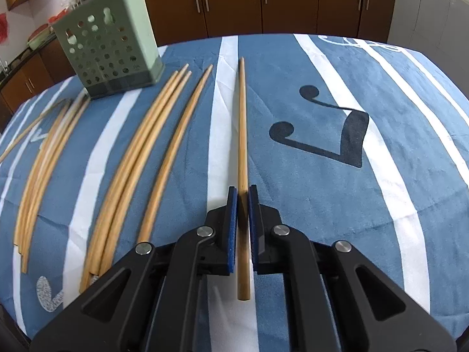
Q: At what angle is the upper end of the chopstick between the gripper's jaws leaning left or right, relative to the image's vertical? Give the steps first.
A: Ends: upper [242, 57]; lower [243, 300]
Result: 0°
